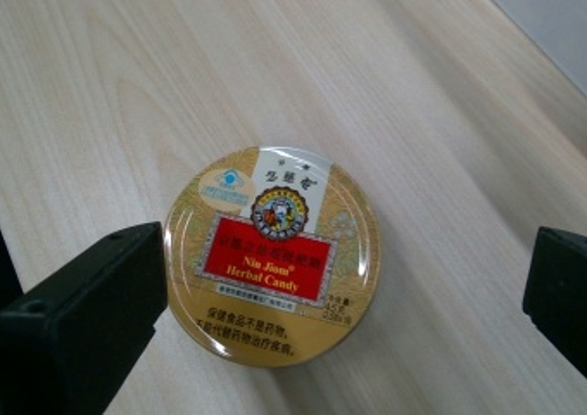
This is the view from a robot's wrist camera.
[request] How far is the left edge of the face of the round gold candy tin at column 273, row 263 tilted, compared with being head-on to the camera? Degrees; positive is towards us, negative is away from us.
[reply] -7
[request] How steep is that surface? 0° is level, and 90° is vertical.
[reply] 1°
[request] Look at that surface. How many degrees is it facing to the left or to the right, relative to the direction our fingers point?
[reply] to the left by 3°
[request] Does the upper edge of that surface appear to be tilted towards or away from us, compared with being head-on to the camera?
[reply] away from us
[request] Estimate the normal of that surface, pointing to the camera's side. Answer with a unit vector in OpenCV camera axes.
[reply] [-0.06, -0.28, -0.96]
